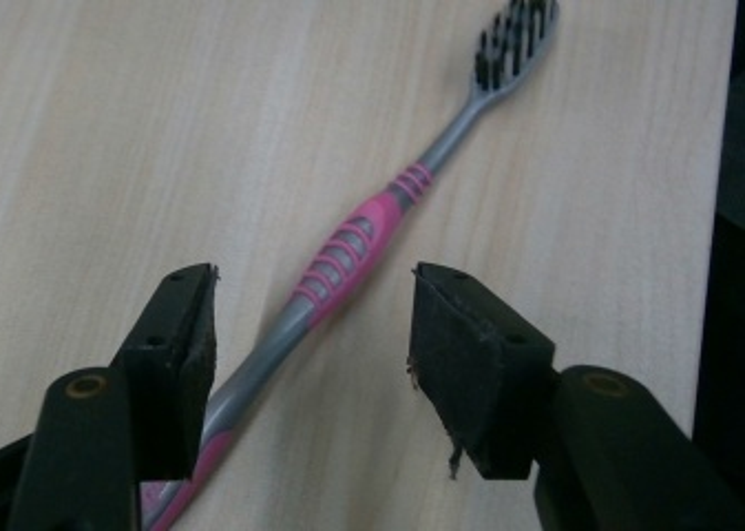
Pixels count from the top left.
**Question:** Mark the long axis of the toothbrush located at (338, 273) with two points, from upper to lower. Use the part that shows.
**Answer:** (553, 1) and (140, 521)

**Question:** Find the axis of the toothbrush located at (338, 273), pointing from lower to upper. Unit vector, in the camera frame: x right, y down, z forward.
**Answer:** [0.60, -0.77, 0.20]

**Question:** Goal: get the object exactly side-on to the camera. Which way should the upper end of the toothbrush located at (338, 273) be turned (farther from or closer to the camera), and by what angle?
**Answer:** Turn it 12° closer to the camera

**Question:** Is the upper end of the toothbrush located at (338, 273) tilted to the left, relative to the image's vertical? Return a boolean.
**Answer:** False

